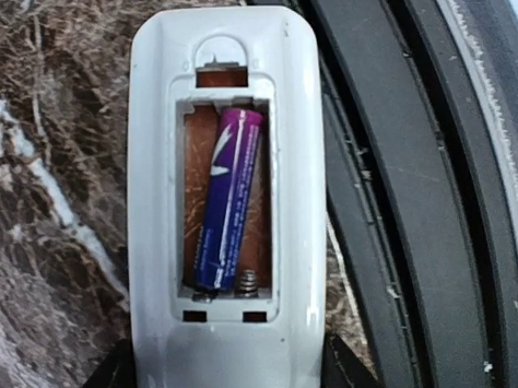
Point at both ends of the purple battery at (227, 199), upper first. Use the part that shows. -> (242, 109) and (211, 290)
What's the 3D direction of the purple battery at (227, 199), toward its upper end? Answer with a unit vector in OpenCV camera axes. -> (0.17, -0.99, 0.01)
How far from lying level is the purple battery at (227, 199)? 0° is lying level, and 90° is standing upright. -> 5°
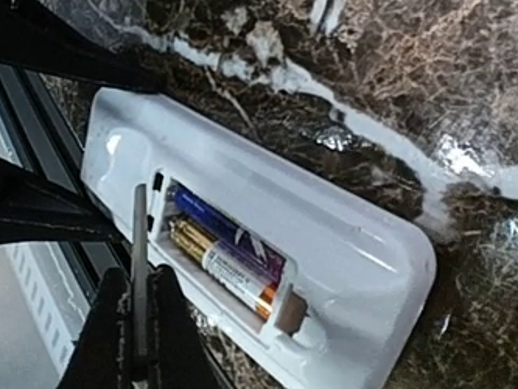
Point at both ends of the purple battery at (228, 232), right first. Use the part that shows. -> (286, 272) and (171, 191)
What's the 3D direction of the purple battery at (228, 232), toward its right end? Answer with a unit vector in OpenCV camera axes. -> (0.73, 0.46, -0.50)
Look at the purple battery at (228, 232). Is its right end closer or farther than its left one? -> Closer
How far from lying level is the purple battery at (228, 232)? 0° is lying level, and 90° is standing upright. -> 6°
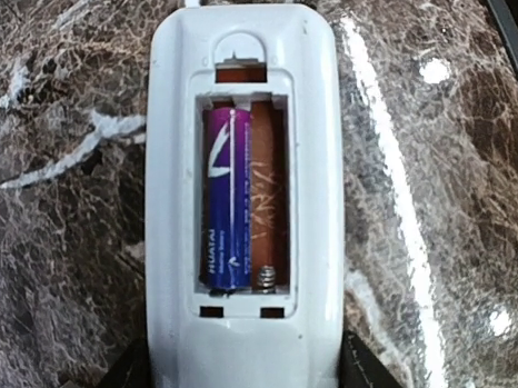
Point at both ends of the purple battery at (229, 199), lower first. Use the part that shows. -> (230, 289) and (228, 108)
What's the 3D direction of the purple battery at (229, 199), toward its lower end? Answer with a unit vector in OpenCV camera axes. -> (0.02, 1.00, -0.06)
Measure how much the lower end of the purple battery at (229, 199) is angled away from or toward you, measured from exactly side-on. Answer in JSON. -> {"direction": "toward", "degrees": 3}
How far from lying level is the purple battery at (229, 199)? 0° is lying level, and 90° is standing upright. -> 0°
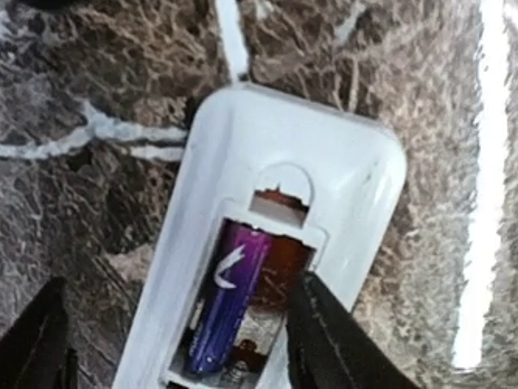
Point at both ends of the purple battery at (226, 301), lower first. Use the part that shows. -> (199, 375) and (250, 226)
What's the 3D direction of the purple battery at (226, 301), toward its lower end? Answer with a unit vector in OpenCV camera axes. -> (-0.26, 0.92, 0.29)
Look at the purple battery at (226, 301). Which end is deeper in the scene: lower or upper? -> The lower end
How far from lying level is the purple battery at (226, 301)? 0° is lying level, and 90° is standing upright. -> 1°
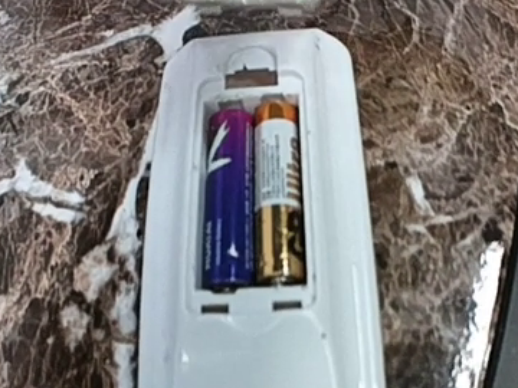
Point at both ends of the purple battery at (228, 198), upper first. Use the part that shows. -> (229, 108) and (228, 289)
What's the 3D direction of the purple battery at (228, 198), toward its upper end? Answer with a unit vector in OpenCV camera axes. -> (-0.02, -0.87, 0.49)
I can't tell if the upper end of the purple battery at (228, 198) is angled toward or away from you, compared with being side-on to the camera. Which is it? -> Away
